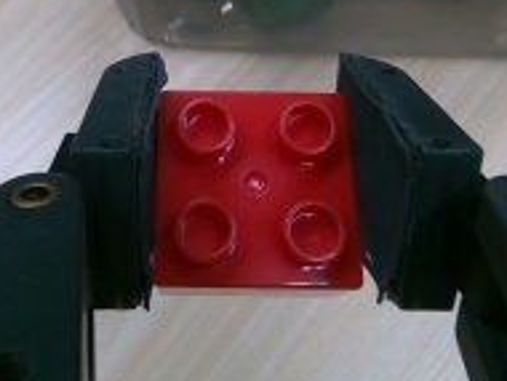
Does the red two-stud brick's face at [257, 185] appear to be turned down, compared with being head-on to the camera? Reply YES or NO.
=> NO
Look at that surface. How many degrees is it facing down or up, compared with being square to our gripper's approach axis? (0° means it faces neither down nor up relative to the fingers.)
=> Up by 45 degrees.
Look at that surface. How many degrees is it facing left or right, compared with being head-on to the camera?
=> Right by 8 degrees.
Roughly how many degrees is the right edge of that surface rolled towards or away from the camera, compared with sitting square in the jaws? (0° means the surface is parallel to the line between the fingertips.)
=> Away by 3 degrees.
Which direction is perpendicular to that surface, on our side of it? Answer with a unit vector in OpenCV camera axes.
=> (0.13, -0.27, -0.95)
